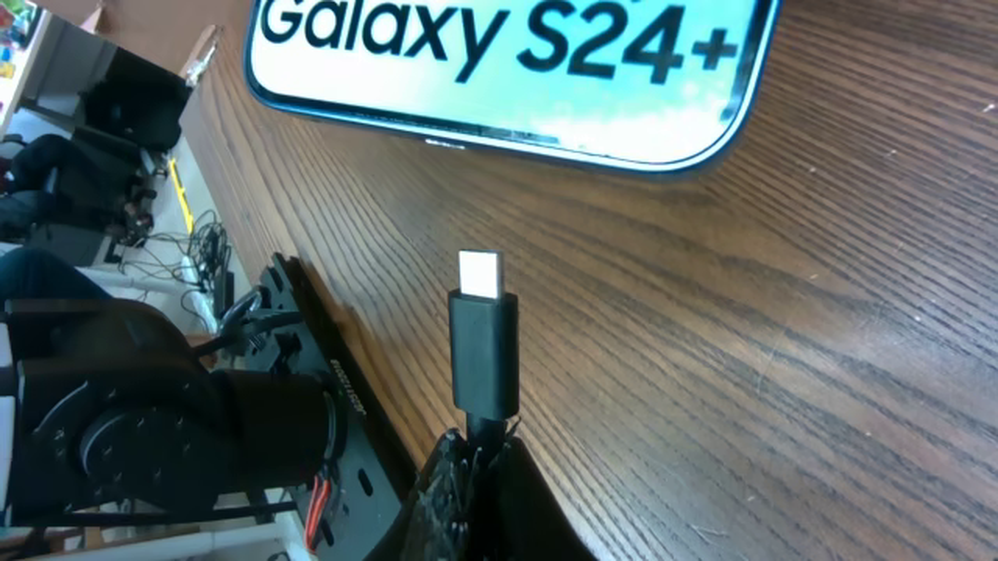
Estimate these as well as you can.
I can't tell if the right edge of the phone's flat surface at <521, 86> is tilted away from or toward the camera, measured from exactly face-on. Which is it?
Toward the camera
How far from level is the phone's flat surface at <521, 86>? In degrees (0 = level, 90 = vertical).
19°
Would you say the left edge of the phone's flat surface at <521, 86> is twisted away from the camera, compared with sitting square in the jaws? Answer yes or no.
Yes
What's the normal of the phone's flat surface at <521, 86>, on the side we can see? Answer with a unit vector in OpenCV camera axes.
x=-0.37, y=-0.01, z=-0.93
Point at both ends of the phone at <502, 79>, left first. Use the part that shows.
<243, 54> and <755, 105>
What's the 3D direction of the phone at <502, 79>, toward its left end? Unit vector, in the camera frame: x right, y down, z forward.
x=-0.90, y=-0.24, z=0.36
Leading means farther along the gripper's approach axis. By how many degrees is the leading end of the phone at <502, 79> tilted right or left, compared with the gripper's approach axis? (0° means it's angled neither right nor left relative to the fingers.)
Left by 65°
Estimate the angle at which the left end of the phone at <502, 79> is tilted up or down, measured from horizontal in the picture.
Up by 6°
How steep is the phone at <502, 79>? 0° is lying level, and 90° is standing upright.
18°
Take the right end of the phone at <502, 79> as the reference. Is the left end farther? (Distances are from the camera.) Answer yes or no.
Yes
